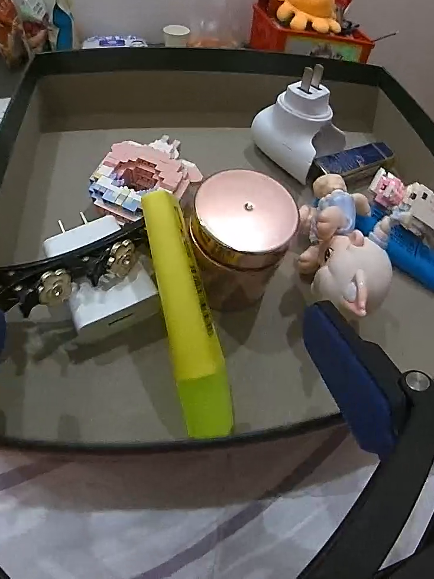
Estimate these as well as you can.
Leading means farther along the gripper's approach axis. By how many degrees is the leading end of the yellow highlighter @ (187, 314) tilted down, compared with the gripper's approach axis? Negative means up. -54
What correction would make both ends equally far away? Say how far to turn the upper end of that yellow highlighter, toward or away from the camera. Turn it toward the camera by 1°.
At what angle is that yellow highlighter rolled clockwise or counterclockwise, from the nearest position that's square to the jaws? Counterclockwise by 15°.
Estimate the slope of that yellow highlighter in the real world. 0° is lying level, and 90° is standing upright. 19°.
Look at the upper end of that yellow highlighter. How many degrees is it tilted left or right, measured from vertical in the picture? Left by 13°.
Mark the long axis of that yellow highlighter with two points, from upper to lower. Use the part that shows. (157, 190) and (216, 437)
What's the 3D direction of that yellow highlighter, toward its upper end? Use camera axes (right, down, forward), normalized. x=-0.25, y=-0.97, z=0.06
